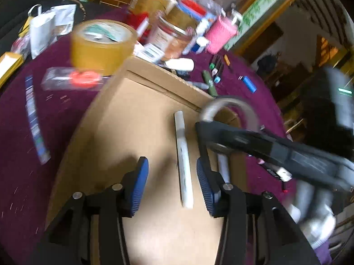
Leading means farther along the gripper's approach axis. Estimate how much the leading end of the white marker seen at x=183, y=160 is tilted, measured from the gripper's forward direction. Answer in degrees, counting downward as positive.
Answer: -46
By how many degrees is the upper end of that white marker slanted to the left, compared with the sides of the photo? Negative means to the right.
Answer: 6
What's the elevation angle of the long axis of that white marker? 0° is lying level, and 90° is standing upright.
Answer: 1°
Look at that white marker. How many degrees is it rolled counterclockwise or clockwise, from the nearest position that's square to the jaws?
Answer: 5° counterclockwise
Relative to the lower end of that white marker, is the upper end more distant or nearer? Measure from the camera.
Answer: more distant
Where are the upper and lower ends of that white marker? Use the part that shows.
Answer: x=178, y=111 and x=188, y=209
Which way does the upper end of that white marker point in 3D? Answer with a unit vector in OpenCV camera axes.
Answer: (-0.08, -0.90, 0.42)
